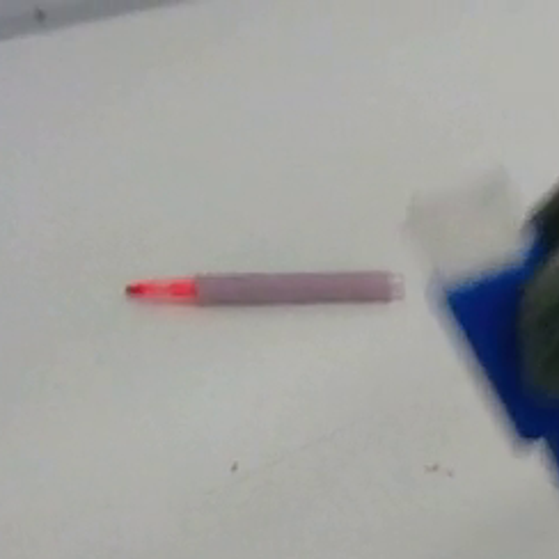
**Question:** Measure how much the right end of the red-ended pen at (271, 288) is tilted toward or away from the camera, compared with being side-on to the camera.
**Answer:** 4 degrees toward the camera.

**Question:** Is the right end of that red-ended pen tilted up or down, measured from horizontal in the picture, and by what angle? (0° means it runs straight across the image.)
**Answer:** 2 degrees up.

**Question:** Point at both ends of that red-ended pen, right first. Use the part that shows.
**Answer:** (402, 284) and (126, 292)

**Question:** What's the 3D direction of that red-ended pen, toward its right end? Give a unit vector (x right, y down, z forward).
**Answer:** (0.99, -0.09, -0.06)

